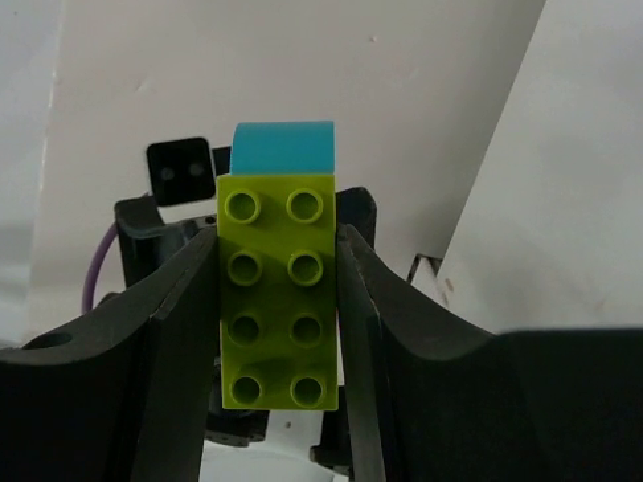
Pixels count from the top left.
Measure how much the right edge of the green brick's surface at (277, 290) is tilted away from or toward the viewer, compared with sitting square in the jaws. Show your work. Normal (right, down, forward): x=0.03, y=0.14, z=-0.99
Line between the fingertips: x=1.00, y=-0.01, z=0.03
Result: 0°
